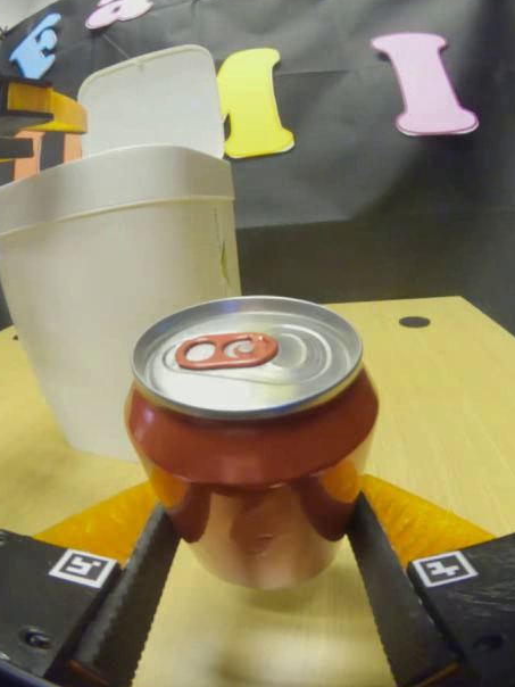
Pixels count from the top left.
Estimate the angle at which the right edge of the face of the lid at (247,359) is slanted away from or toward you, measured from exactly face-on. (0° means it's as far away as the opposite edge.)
toward me by 7°
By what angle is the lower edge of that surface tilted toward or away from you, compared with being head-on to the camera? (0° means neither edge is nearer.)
toward me by 49°
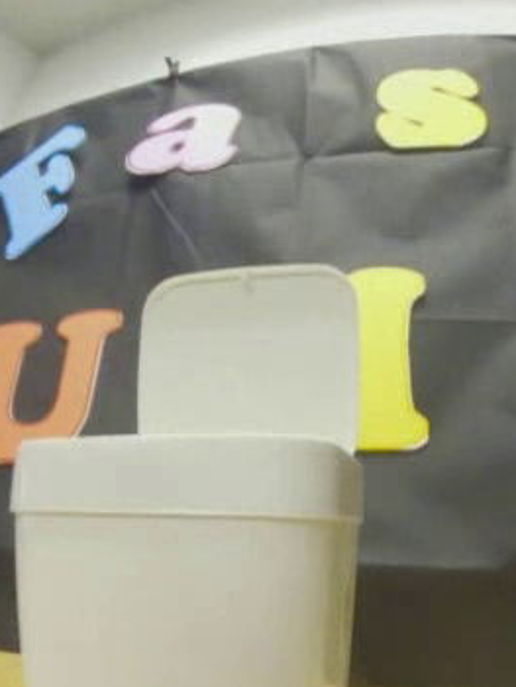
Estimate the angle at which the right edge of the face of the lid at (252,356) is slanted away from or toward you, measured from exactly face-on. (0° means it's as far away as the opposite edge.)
toward me by 18°
